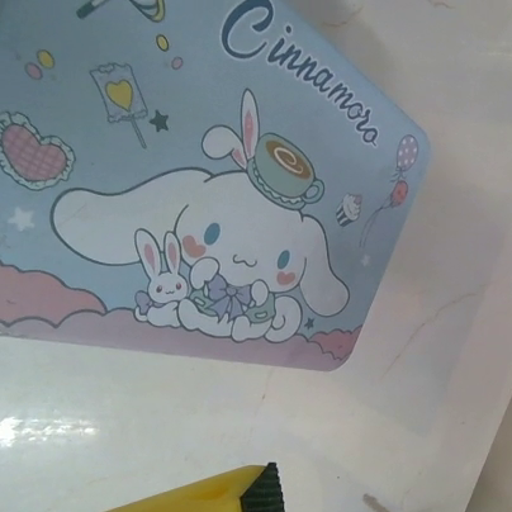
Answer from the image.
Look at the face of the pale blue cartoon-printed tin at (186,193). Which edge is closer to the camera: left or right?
left
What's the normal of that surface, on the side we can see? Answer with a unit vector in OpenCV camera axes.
(0.57, 0.27, -0.78)
